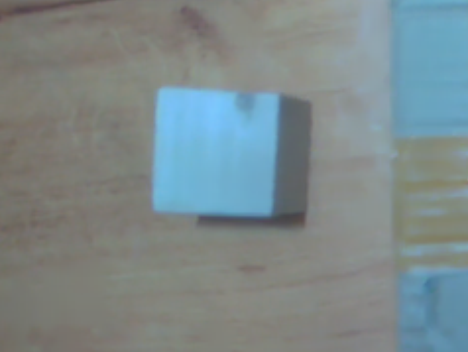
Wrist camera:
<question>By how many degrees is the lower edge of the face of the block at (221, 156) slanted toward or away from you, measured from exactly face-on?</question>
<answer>2 degrees toward me</answer>
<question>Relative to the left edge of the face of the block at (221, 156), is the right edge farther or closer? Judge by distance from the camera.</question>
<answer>closer</answer>
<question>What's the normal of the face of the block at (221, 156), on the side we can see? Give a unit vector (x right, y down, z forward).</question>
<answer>[-0.34, -0.01, -0.94]</answer>
